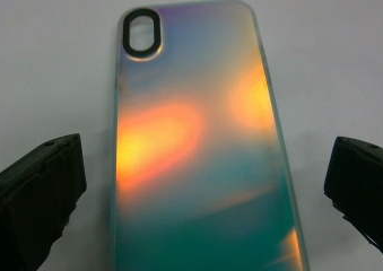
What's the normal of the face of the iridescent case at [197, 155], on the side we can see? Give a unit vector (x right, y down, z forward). x=0.04, y=-0.32, z=-0.95
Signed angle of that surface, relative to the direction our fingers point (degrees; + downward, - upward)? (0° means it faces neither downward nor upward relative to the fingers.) -36
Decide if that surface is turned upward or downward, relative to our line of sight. up
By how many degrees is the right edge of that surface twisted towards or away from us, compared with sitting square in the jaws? 0°
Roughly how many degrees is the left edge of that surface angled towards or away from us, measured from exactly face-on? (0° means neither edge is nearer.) towards by 4°
